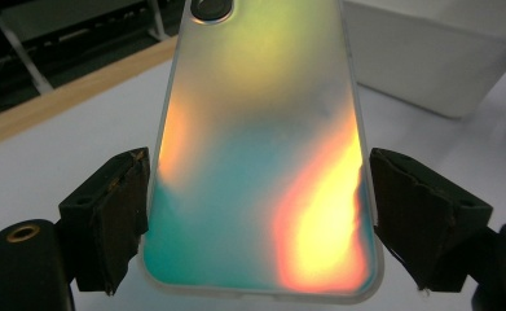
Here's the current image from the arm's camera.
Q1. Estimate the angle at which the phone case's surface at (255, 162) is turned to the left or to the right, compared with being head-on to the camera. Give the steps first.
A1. Normal (right, down, forward): [-0.01, -0.38, -0.93]
Result: 0°

